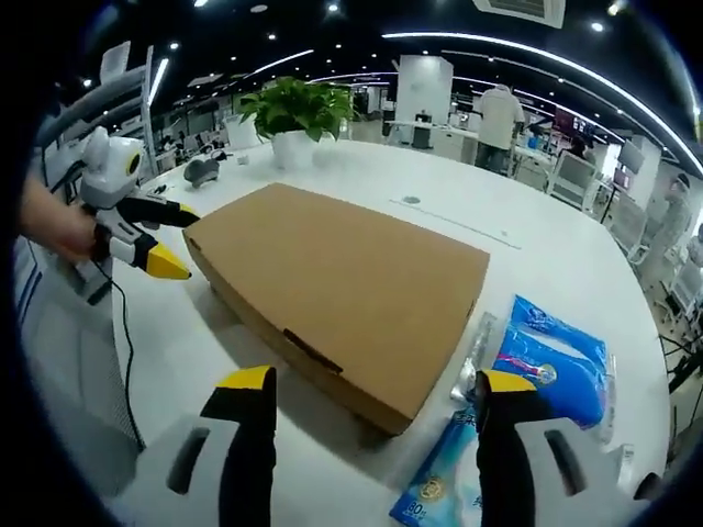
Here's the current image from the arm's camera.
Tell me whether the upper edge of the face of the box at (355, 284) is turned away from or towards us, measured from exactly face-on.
Away from us
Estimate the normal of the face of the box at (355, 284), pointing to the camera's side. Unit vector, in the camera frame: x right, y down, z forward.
(-0.05, -0.76, -0.65)
